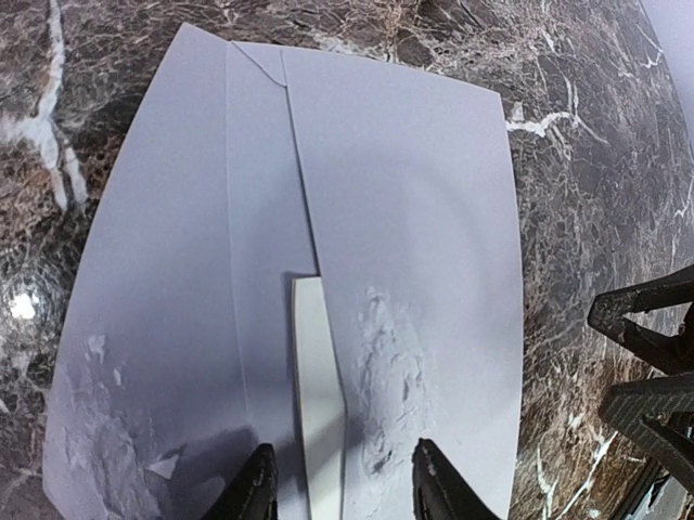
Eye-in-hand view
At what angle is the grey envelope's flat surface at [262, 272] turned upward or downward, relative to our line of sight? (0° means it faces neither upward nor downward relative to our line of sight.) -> upward by 1 degree
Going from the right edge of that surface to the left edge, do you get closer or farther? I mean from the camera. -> closer
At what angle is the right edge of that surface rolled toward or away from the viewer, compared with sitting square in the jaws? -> away from the viewer by 25 degrees
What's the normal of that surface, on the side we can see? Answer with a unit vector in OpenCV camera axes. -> [0.44, -0.04, -0.90]
